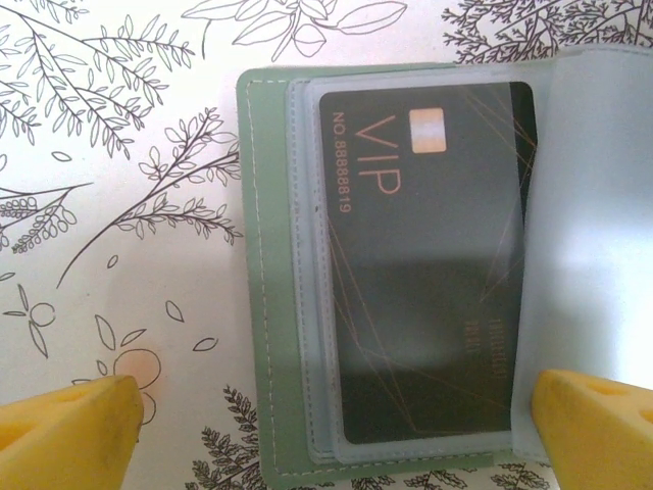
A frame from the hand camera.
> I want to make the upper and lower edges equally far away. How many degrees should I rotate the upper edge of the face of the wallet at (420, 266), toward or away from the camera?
0°
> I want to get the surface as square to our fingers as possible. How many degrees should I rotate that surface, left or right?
Turn it 1° right
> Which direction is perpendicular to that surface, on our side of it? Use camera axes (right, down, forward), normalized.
(-0.04, -0.05, -1.00)
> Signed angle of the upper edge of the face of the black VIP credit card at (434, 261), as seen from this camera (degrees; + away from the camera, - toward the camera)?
1
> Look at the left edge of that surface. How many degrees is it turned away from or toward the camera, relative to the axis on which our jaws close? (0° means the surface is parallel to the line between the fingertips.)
0°
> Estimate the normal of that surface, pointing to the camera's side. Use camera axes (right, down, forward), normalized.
(-0.02, -0.05, -1.00)
